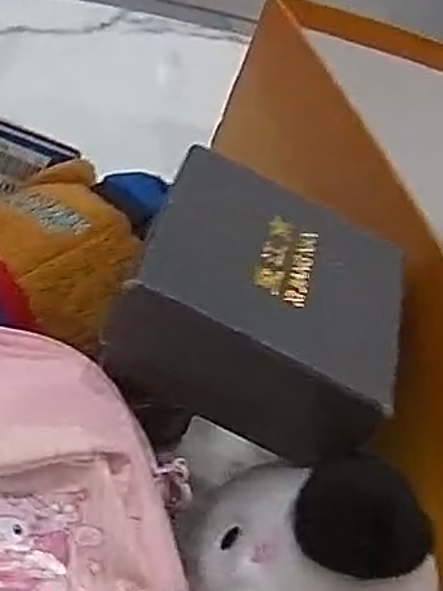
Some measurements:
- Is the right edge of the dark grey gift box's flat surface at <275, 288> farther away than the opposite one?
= yes
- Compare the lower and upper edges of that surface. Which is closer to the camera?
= the lower edge
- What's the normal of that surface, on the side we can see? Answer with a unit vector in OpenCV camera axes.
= (0.42, -0.68, -0.60)
